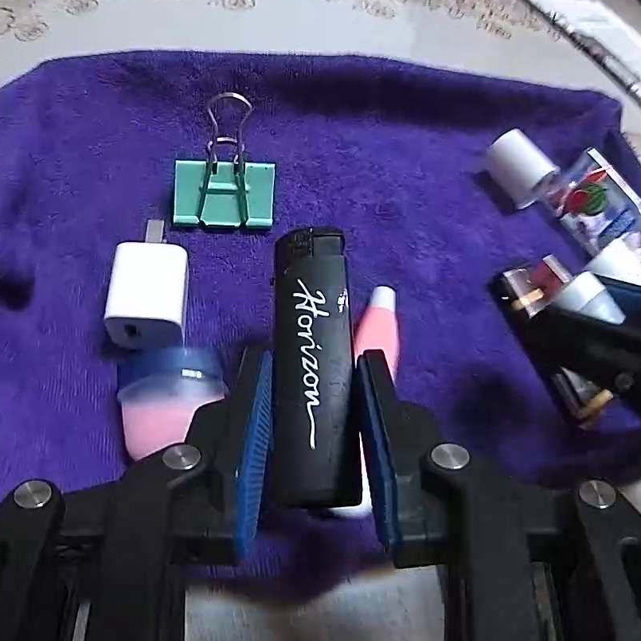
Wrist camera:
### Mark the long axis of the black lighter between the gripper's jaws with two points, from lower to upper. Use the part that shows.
(x=315, y=507) and (x=306, y=228)

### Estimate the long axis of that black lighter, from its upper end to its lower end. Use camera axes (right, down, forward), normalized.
[0.04, 0.94, -0.35]

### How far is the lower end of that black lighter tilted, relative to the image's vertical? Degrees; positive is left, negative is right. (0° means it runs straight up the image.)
-2

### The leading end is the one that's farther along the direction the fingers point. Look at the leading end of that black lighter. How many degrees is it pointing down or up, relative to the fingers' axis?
Up by 45 deg

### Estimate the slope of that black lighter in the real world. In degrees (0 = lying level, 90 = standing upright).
6 deg

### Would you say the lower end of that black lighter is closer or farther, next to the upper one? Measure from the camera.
Closer

